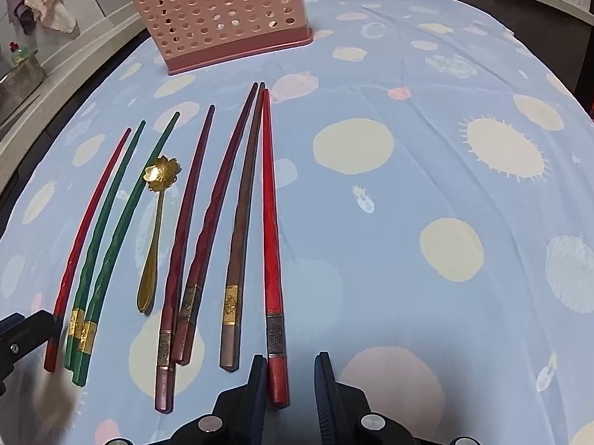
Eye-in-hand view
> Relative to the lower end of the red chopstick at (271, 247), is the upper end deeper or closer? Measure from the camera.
deeper
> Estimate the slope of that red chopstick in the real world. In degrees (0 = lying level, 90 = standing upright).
1 degree
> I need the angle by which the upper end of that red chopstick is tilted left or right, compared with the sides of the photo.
left by 3 degrees
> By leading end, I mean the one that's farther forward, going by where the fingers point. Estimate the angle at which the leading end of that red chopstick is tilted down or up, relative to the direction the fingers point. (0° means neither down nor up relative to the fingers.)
up by 50 degrees
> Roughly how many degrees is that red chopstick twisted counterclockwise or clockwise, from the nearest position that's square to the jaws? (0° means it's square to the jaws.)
counterclockwise by 6 degrees
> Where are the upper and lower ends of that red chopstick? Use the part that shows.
(266, 88) and (280, 407)
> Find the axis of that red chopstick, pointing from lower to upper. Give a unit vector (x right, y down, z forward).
x=-0.08, y=-0.79, z=0.61
